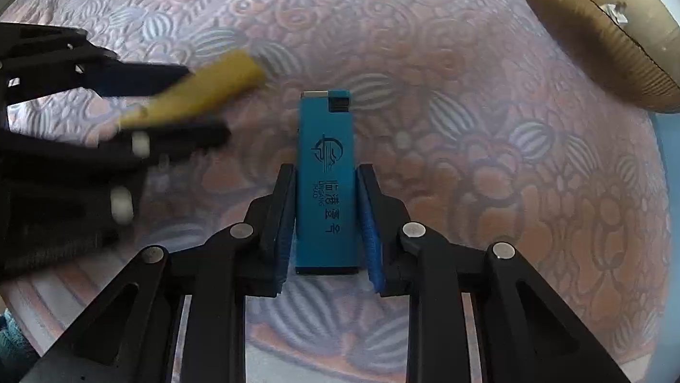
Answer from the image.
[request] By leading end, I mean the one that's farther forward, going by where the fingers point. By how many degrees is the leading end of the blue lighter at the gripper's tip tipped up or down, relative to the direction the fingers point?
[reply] up by 40 degrees
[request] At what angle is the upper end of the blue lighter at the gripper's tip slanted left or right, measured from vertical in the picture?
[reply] left by 2 degrees
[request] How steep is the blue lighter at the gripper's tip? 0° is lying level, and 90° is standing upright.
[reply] 0 degrees
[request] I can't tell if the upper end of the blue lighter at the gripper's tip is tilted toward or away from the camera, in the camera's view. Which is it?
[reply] away from the camera
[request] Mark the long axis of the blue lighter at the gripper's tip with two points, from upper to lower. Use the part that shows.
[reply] 323,90 and 329,275
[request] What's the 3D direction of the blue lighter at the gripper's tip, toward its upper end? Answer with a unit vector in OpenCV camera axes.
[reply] [-0.05, -0.95, 0.29]
